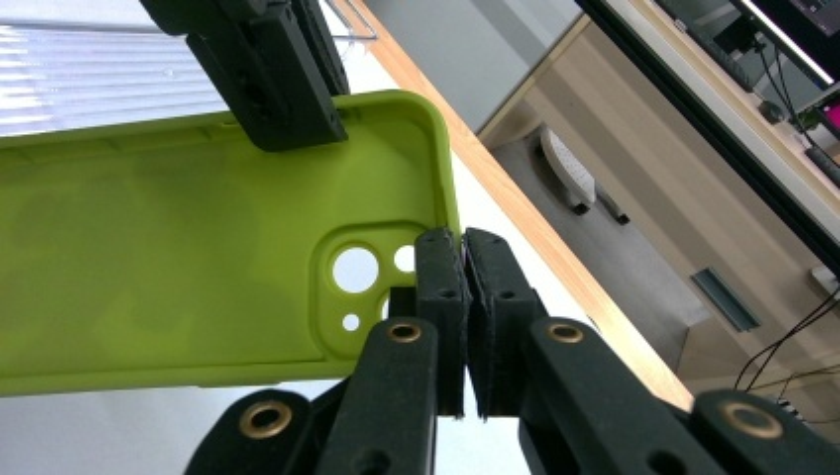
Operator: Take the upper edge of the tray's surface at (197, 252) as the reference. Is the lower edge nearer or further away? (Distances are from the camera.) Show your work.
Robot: Normal (right, down, forward): x=-0.07, y=-0.26, z=-0.96
Result: Nearer.
